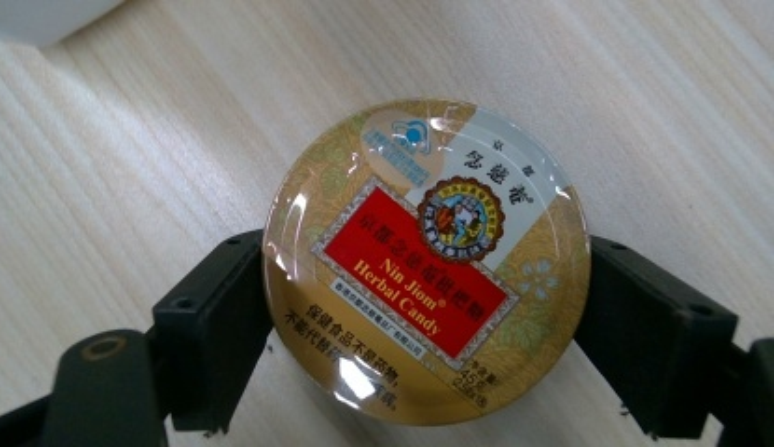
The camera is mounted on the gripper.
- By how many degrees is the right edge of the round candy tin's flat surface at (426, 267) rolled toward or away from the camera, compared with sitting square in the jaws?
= 0 degrees
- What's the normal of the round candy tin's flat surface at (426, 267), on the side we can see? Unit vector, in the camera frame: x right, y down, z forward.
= [0.03, 0.00, -1.00]
